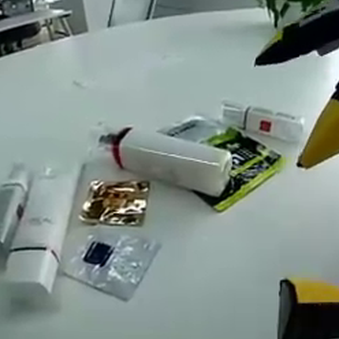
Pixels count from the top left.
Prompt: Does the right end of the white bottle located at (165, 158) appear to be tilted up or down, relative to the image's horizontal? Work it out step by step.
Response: Ends: right (230, 177); left (100, 140)
Result: down

